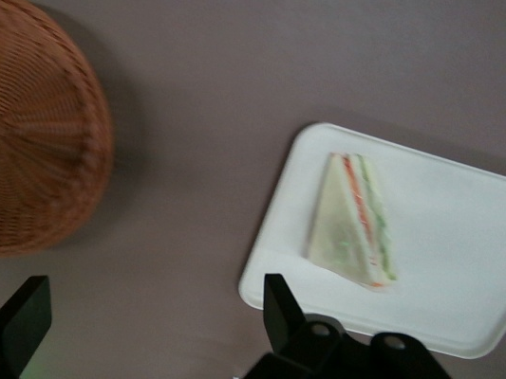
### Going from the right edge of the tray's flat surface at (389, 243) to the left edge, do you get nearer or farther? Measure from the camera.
Nearer.

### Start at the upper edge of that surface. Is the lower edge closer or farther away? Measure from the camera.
Farther away.

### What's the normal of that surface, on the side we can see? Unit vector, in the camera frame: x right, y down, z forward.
x=0.12, y=0.40, z=-0.91

